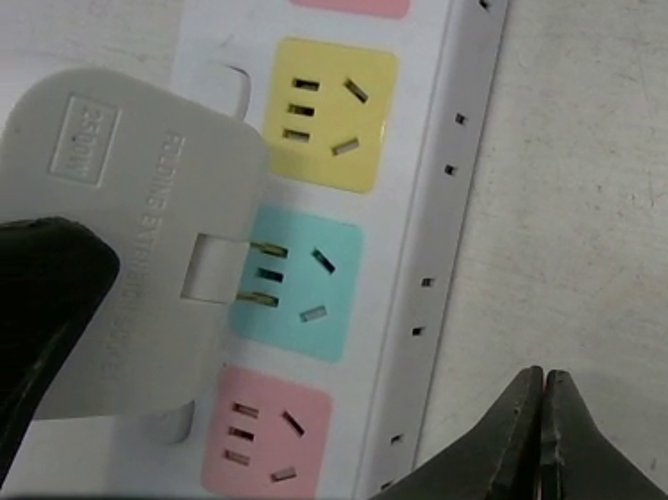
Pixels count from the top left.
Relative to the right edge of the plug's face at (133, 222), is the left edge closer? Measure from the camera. yes
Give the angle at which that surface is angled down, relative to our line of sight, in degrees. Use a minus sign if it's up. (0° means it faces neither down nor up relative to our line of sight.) 11
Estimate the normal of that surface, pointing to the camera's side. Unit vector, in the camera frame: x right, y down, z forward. (0.74, 0.18, -0.65)
